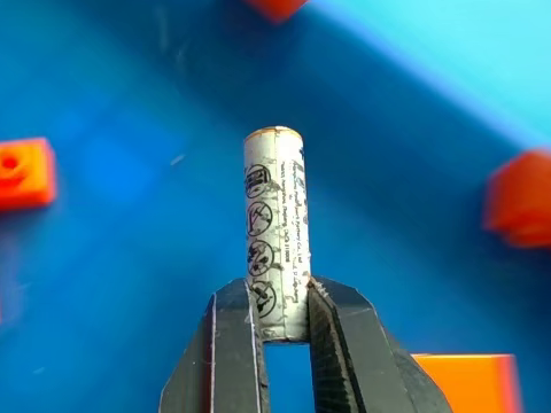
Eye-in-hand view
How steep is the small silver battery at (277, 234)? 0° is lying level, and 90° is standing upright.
3 degrees
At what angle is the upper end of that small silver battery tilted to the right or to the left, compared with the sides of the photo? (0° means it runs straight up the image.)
left by 3 degrees
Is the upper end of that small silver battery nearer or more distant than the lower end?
more distant
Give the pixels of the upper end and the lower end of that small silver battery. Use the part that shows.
(271, 127) and (282, 340)
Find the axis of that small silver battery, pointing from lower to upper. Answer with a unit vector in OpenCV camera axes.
x=-0.05, y=-0.90, z=0.43
